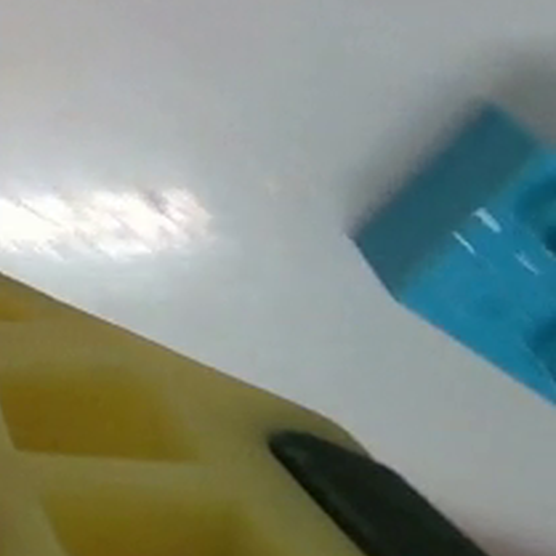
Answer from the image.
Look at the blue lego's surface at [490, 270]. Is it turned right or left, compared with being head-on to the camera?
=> Right
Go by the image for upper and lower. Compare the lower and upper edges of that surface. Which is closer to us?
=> Upper
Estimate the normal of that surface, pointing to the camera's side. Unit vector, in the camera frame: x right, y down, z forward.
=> x=0.18, y=0.49, z=-0.85
